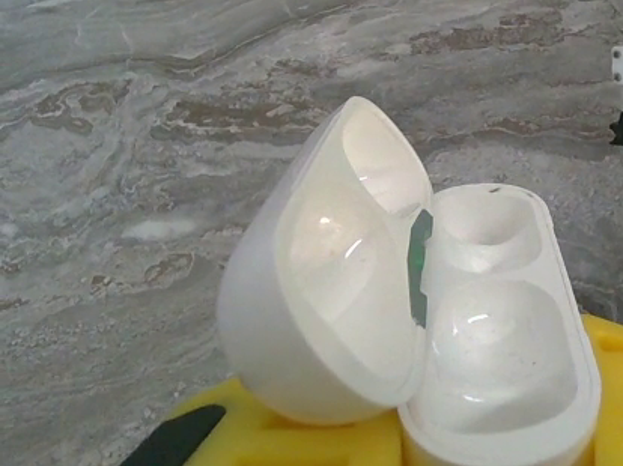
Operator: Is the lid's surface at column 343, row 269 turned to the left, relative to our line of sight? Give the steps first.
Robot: Normal (right, down, forward): x=0.61, y=-0.52, z=-0.60
Result: no
